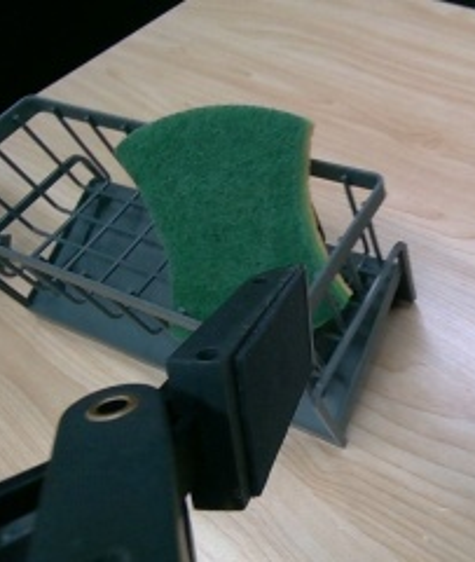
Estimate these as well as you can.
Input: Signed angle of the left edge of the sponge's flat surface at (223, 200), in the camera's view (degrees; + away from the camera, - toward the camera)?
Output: 19
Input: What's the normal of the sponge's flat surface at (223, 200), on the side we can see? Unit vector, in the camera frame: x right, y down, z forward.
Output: [-0.31, 0.20, -0.93]
